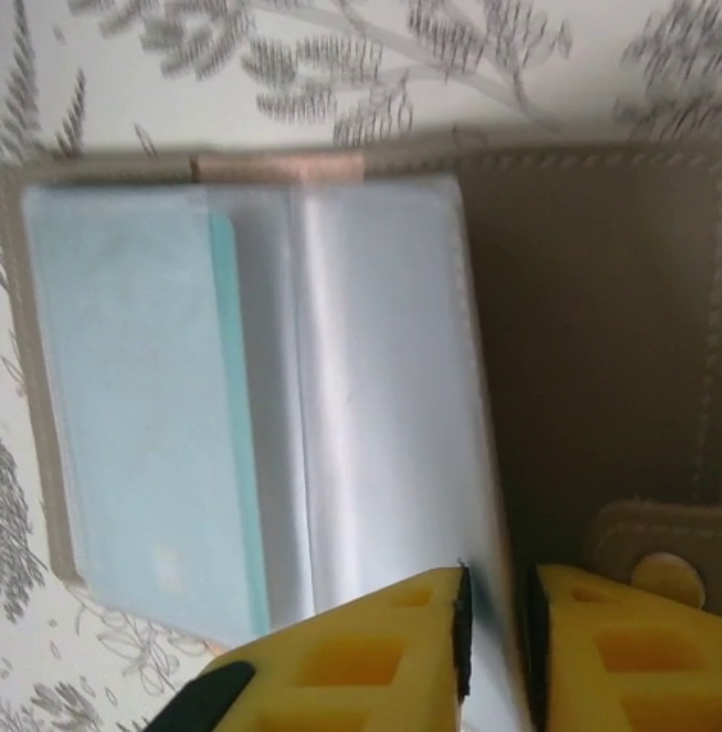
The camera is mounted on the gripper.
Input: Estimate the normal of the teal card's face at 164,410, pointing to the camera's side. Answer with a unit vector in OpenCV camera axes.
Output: (-0.58, 0.20, -0.79)
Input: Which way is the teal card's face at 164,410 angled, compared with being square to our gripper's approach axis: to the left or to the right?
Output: left
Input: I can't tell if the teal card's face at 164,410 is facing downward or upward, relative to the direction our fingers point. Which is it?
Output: up
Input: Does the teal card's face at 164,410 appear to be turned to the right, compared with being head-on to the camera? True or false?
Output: false
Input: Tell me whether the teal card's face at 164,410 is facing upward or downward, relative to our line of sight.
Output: down
